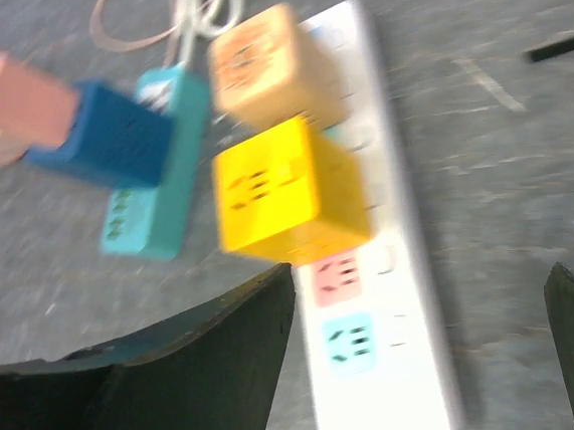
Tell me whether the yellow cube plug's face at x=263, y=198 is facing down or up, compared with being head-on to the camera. Up.
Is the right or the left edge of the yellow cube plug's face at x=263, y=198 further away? The left edge.
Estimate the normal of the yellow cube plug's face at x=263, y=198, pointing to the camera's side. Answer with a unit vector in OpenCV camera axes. [-0.61, -0.25, -0.75]
